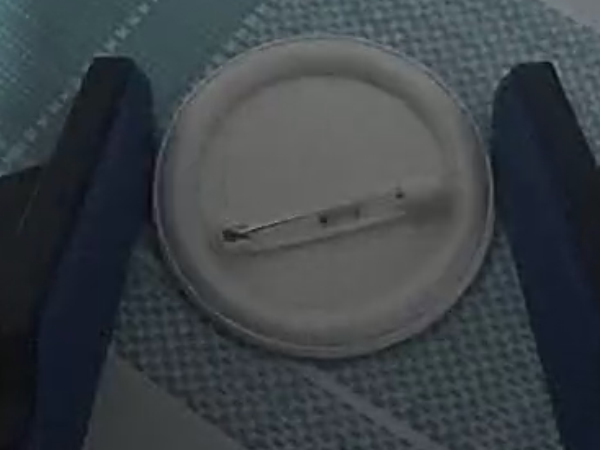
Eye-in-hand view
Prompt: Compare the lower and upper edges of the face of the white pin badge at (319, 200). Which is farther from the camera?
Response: The upper edge.

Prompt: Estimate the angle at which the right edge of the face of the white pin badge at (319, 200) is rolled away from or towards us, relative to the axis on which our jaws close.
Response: 1 deg towards us.

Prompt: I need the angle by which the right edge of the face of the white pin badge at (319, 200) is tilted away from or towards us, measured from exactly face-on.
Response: 1 deg towards us.

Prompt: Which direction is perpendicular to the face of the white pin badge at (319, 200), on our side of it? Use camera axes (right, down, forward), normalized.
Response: x=-0.04, y=-0.27, z=-0.96

